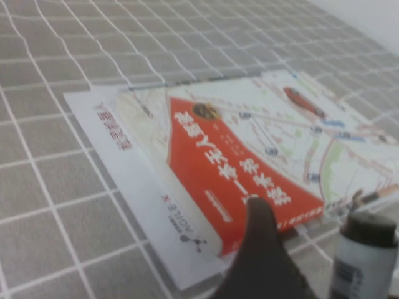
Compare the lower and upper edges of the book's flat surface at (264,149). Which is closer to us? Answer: lower
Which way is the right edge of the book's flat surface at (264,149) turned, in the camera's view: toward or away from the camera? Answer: away
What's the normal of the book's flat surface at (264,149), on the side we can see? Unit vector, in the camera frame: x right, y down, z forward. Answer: (0.24, -0.75, -0.61)
